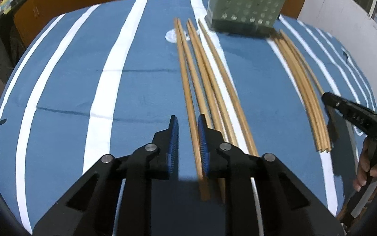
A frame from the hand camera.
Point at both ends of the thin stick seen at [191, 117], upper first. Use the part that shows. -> [177, 32] and [205, 200]
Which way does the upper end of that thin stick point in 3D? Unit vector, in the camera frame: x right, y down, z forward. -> x=-0.14, y=-0.92, z=0.37
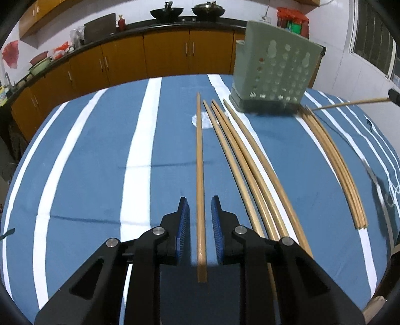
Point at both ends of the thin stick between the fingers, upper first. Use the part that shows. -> [198, 92] and [202, 282]
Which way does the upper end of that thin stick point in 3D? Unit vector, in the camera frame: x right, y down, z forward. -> x=-0.02, y=-0.79, z=0.62
